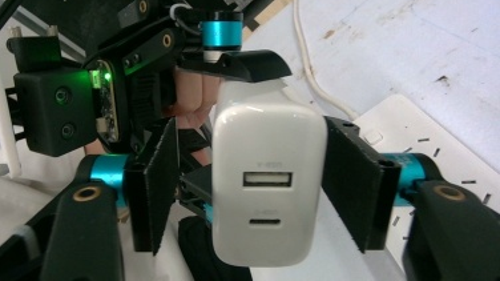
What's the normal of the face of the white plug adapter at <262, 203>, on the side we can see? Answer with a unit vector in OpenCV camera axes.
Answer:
[0.04, 0.36, -0.93]
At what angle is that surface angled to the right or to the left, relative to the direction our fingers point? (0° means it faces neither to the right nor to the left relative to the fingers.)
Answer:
to the left by 4°
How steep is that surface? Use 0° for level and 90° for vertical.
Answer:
64°
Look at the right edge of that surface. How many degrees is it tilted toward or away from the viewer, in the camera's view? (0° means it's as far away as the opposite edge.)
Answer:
away from the viewer by 5°
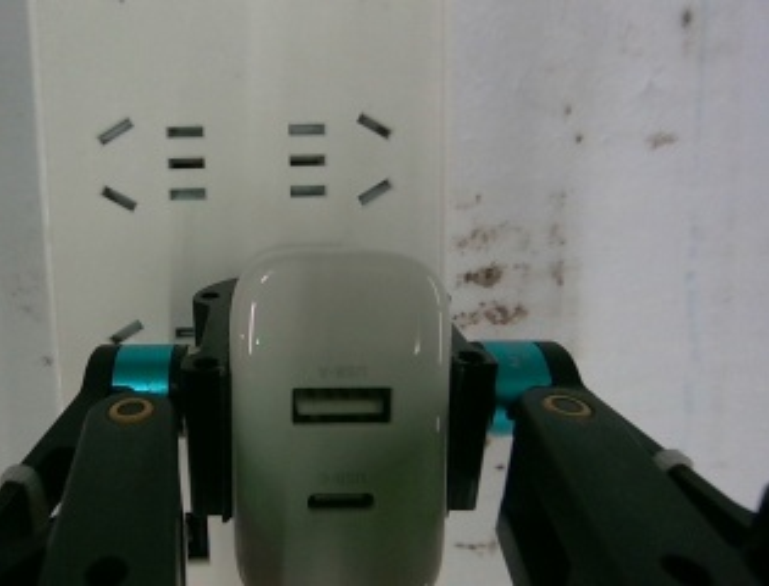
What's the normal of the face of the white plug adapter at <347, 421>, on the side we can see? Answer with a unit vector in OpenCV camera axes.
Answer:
[0.22, 0.08, -0.97]
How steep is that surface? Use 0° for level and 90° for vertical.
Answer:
4°
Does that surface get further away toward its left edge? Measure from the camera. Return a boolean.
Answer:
false
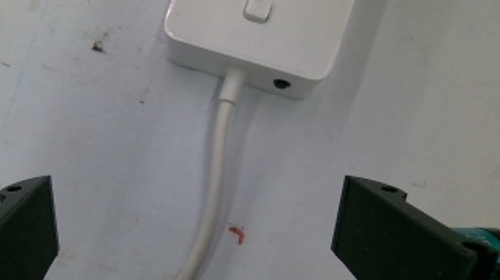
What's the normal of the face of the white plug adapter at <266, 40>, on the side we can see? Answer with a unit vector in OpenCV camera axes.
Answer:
[0.16, -0.20, -0.97]
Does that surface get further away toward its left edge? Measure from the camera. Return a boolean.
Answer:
false
